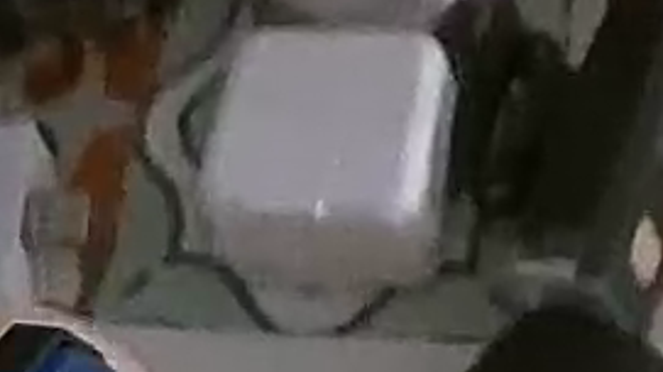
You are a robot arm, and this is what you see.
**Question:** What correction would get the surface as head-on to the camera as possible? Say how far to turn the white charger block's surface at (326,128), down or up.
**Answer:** Turn it 35° down

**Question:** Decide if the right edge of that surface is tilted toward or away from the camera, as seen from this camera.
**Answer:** Toward

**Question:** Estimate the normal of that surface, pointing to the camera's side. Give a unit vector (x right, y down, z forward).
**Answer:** (-0.19, -0.53, -0.82)

